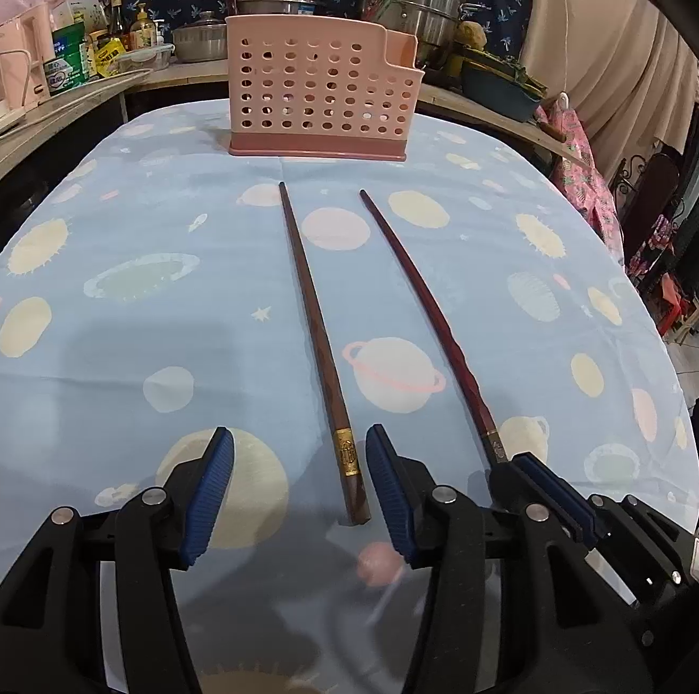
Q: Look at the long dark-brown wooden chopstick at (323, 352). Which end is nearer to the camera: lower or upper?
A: the lower end
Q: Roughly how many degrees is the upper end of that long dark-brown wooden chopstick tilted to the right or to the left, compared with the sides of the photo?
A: 13° to the left
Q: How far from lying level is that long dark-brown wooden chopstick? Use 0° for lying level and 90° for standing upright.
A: 1°
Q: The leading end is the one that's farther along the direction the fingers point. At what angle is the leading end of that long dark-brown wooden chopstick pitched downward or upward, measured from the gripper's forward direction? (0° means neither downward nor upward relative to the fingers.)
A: 41° upward
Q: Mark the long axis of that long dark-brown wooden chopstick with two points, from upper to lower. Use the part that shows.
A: (280, 182) and (361, 524)
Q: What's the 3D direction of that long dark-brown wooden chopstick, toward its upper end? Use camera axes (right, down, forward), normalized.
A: [-0.24, -0.82, 0.52]
